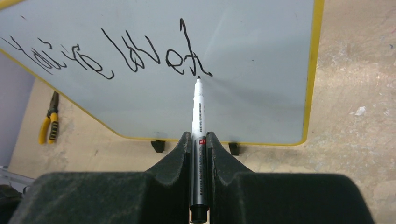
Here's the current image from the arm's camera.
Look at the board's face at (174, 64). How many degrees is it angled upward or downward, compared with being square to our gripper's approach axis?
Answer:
downward by 12°
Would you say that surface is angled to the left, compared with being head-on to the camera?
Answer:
yes
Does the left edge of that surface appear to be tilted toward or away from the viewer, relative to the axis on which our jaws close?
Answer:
away from the viewer
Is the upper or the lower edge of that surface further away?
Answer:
the lower edge
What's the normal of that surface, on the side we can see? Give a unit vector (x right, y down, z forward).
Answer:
(-0.22, 0.83, -0.51)
